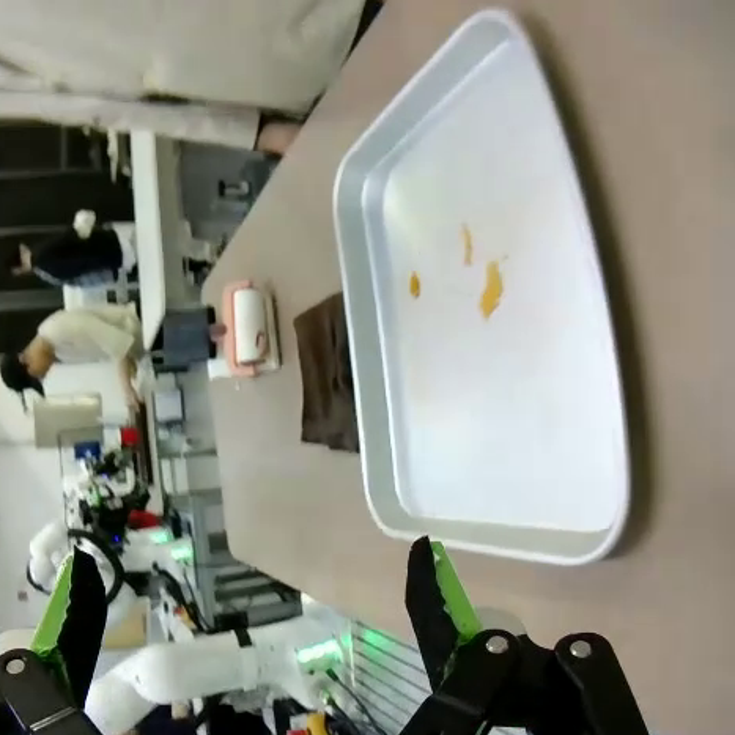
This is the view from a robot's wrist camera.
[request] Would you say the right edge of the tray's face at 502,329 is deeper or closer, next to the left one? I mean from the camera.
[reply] closer
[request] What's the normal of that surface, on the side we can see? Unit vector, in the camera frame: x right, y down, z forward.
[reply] x=-0.88, y=0.05, z=-0.47
